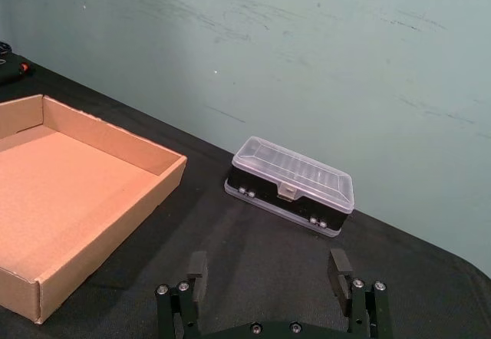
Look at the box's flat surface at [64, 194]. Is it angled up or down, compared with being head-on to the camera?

up

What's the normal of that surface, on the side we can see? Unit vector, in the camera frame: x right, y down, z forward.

x=0.31, y=-0.82, z=-0.49

